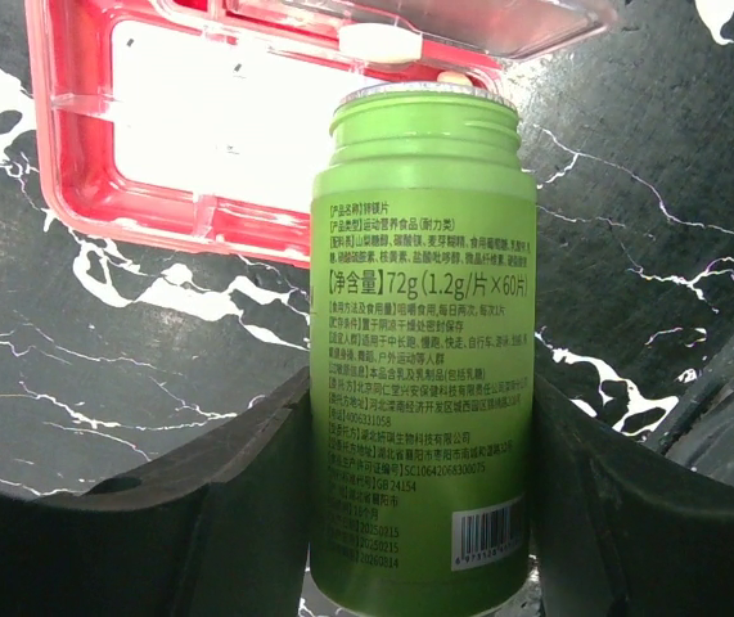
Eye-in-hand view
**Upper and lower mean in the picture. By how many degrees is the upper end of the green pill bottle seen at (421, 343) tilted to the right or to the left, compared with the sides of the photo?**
0 deg

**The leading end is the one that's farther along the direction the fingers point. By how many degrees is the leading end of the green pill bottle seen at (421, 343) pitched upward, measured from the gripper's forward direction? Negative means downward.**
41

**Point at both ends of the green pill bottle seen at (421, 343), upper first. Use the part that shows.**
(421, 82) and (420, 616)

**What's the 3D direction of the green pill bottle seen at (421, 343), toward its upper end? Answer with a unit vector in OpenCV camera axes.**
x=0.00, y=-1.00, z=-0.02

